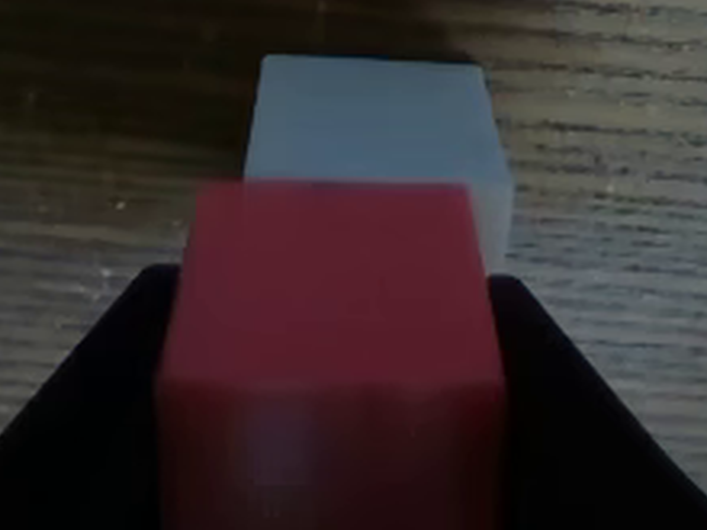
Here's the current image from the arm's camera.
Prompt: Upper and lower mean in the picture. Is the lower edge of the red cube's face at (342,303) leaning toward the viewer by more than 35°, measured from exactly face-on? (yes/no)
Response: yes

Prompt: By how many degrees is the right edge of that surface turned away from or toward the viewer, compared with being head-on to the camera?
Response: 0°

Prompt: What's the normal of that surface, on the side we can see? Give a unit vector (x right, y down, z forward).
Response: [0.01, -0.76, -0.65]

